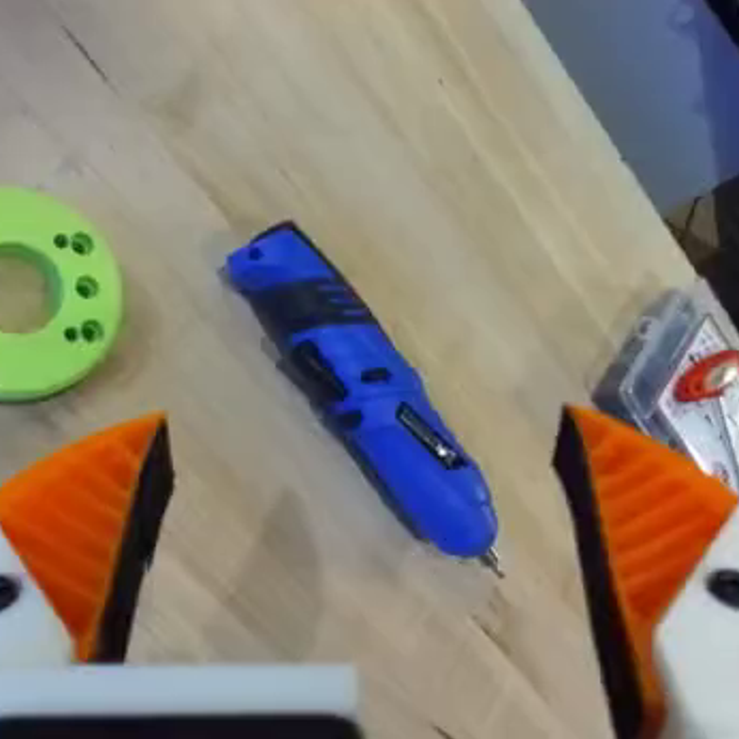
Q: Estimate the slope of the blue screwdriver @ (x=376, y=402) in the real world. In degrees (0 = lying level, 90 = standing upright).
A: 1°
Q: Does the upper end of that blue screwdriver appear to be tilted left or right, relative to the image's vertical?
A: left
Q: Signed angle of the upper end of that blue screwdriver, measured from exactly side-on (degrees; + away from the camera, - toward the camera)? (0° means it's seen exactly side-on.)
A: -15
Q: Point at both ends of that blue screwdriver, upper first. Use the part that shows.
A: (x=261, y=232) and (x=493, y=578)
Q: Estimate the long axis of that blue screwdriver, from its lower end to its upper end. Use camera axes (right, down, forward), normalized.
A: [-0.54, -0.82, -0.21]
